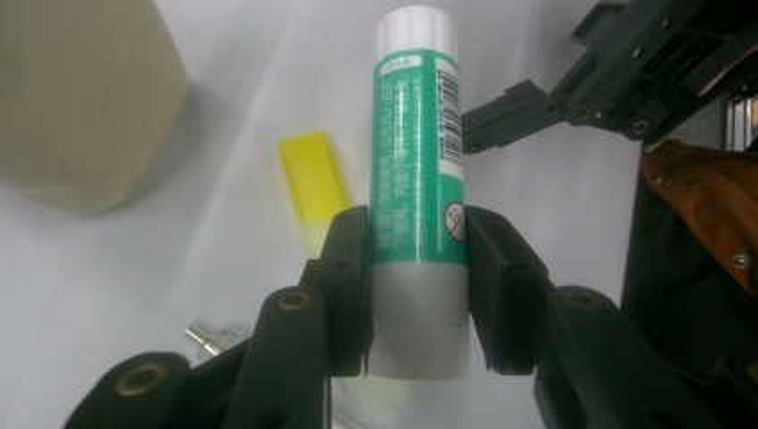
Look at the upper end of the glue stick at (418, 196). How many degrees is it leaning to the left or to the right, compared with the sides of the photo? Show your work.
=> Ends: upper (415, 6); lower (420, 378)
Result: to the left by 1 degree
